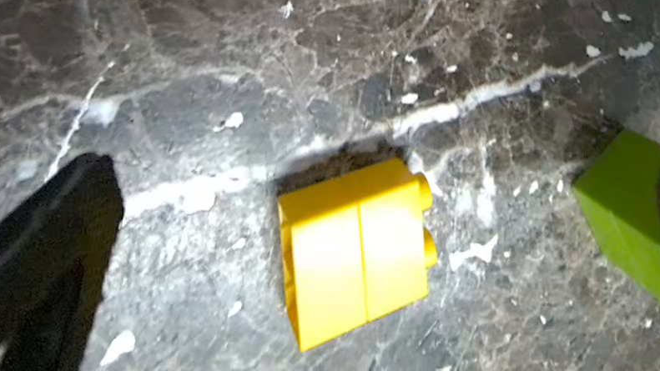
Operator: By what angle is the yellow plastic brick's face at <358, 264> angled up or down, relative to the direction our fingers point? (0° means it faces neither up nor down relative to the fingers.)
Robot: 30 degrees up
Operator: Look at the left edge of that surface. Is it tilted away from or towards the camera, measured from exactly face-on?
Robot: Towards
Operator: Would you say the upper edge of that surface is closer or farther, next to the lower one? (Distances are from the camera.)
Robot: Closer
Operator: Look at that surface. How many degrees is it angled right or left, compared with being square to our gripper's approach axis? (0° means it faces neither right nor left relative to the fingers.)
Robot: 27 degrees right
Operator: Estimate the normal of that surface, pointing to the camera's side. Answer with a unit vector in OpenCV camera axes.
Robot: (0.32, 0.41, -0.86)
